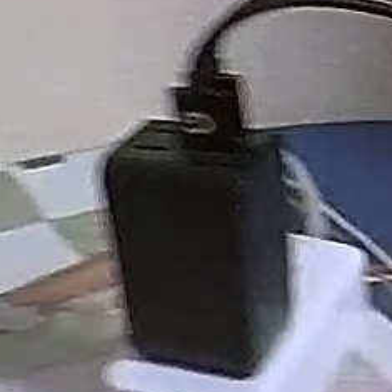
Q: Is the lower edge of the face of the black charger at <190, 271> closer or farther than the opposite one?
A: Farther
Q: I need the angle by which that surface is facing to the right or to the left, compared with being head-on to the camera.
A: 20 degrees left
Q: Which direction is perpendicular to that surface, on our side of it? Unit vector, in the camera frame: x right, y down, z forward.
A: [-0.29, 0.42, -0.86]
